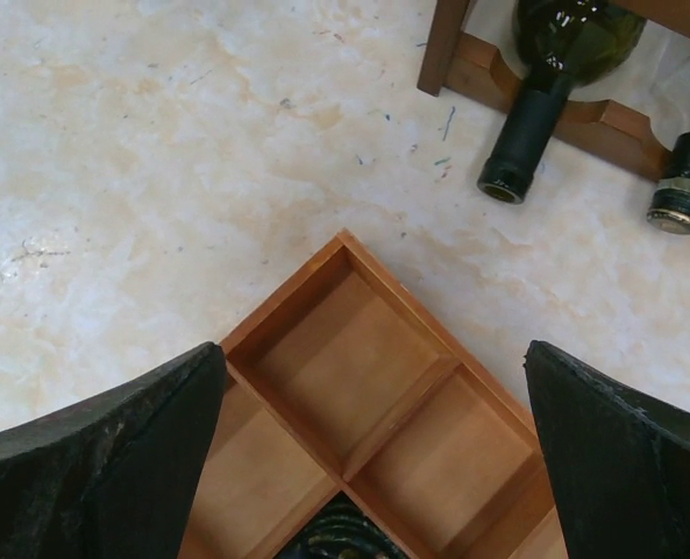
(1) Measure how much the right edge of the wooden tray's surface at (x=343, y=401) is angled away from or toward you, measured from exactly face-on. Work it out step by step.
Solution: Normal (right, down, forward): (-0.02, -0.15, -0.99)
Result: toward by 1°
